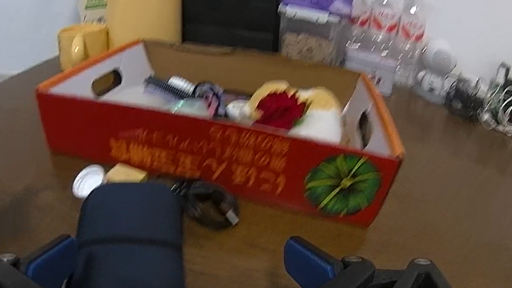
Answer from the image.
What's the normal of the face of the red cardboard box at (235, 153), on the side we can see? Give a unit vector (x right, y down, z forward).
(-0.18, 0.51, -0.84)
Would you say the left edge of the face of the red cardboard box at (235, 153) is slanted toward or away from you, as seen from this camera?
Away
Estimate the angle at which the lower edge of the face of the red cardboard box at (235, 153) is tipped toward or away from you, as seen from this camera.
Away by 33 degrees
